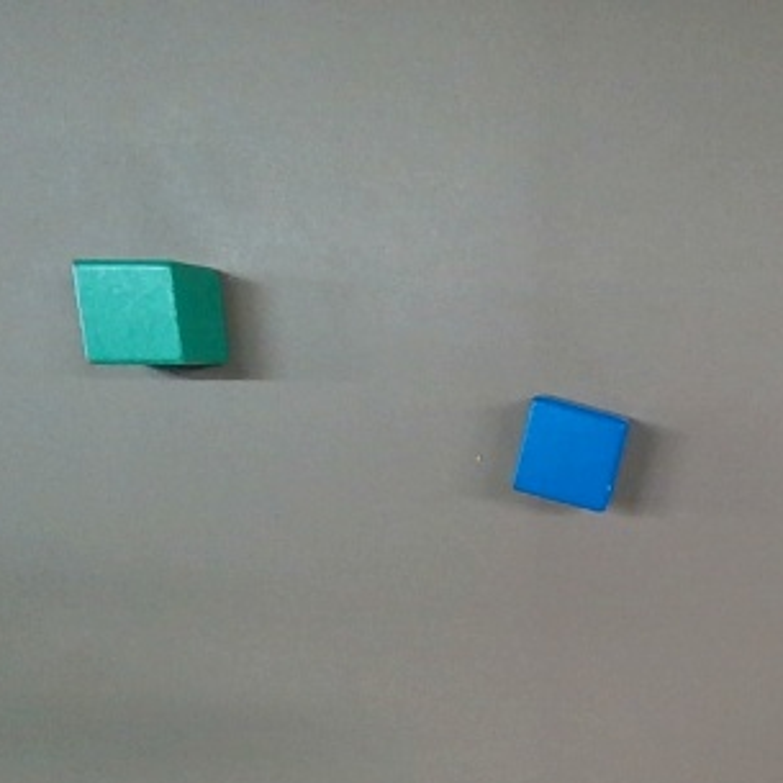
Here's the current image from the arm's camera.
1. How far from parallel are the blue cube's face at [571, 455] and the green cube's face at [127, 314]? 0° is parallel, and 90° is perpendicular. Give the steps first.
Normal (right, down, forward): x=-0.27, y=0.00, z=-0.96
Other normal: x=-0.28, y=0.03, z=-0.96
Result: 2°
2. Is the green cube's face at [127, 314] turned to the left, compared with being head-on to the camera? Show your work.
Normal (right, down, forward): x=-0.28, y=0.03, z=-0.96
Result: yes
